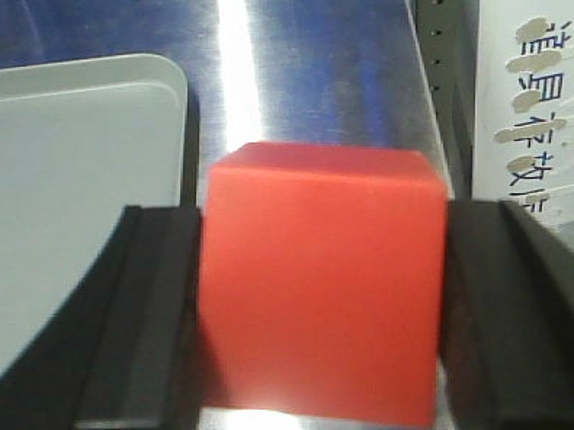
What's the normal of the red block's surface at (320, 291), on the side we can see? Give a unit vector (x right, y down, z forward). x=-0.06, y=0.22, z=-0.97
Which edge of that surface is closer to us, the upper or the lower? Upper.
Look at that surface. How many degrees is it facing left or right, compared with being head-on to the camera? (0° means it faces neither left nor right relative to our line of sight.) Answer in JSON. {"direction": "left", "degrees": 1}
